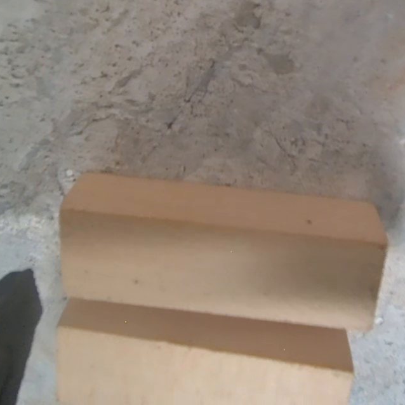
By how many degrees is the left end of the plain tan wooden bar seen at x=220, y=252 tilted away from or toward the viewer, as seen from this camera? 2° away
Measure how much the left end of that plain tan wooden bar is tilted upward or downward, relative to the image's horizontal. 8° up
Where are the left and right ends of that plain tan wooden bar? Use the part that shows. x=56, y=228 and x=387, y=277
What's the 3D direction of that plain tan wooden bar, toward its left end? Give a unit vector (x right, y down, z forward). x=-0.99, y=-0.14, z=0.08
